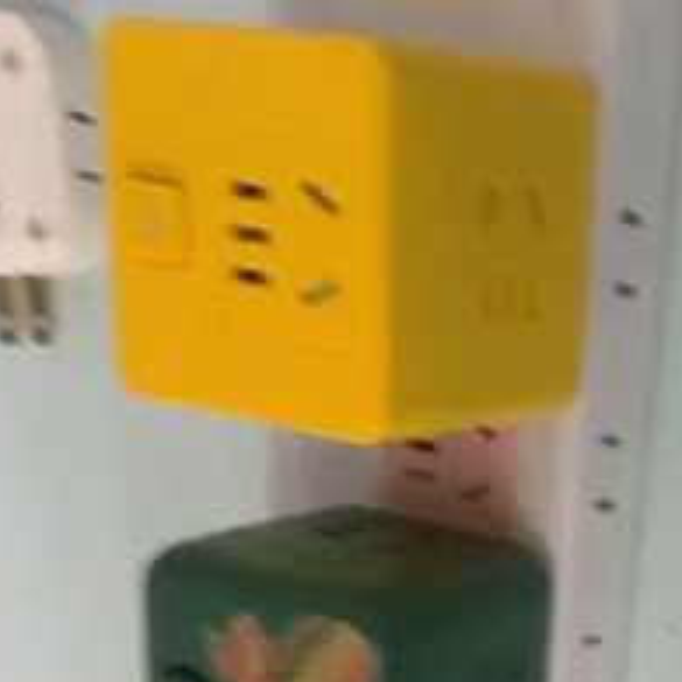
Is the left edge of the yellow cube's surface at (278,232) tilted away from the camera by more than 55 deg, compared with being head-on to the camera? No
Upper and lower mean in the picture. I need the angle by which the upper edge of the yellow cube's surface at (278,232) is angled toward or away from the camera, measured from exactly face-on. 0 deg
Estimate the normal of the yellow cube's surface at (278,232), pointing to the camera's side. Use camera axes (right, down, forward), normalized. [-0.63, 0.05, -0.78]
